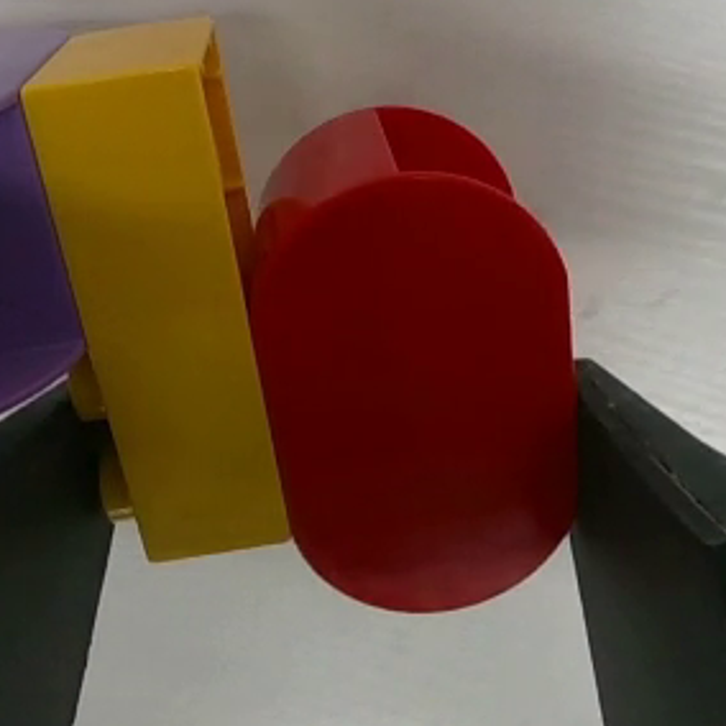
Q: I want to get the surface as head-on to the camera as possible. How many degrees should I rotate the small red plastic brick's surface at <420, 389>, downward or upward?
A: Turn it up by 27 deg
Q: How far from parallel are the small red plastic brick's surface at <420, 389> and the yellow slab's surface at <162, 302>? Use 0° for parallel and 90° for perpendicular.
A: 3 deg
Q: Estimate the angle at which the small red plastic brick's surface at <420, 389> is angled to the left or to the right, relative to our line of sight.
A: Right by 7 deg
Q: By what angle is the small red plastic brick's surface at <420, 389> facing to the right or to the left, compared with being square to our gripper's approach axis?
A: Right by 4 deg
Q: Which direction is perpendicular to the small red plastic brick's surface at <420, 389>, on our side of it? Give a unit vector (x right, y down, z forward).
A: (0.05, 0.43, -0.90)
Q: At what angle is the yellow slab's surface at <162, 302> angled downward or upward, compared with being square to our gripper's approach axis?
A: Up by 28 deg
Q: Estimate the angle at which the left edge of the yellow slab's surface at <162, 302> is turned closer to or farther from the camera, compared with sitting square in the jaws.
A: Closer by 6 deg
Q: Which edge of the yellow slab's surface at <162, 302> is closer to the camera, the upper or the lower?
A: Upper
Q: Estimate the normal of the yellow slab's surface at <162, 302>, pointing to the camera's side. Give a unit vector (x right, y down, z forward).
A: (0.10, 0.46, -0.88)
